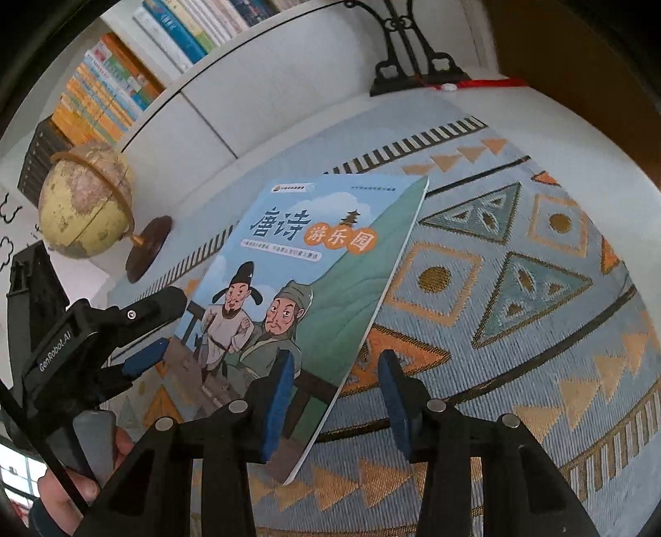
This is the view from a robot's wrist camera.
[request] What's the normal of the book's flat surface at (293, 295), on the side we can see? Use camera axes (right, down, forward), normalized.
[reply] (-0.38, -0.51, -0.78)
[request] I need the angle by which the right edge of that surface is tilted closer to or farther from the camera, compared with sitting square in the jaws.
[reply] closer by 22°
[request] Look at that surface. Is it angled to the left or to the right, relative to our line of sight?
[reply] left
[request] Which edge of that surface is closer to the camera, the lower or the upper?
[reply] lower
